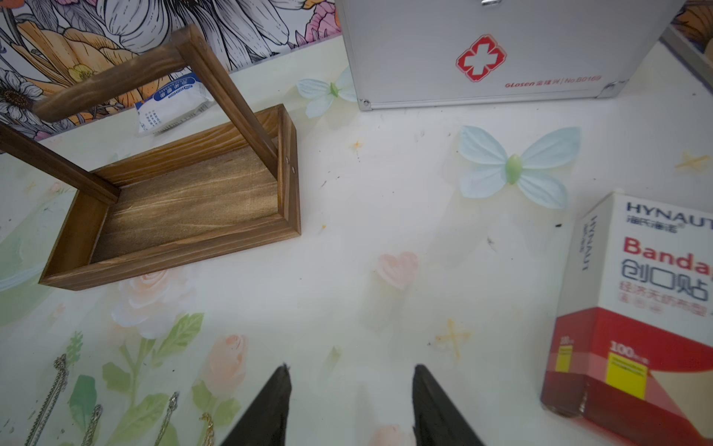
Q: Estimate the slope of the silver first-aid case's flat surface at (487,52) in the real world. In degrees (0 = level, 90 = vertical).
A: 89 deg.
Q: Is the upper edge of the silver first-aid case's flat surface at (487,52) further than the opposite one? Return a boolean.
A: False
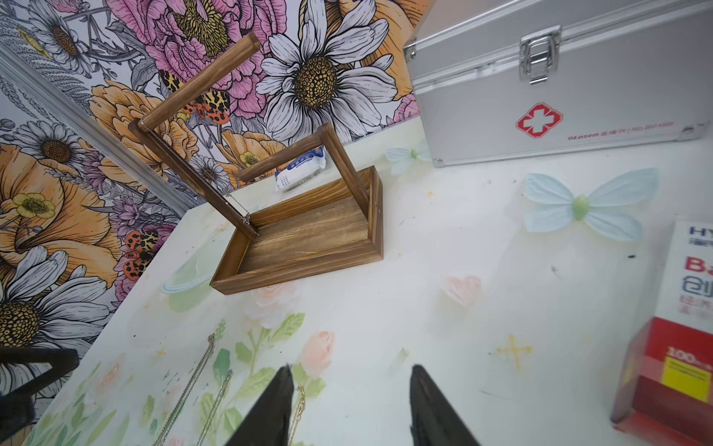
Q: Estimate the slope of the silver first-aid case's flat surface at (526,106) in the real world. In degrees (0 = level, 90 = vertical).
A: 89 deg.
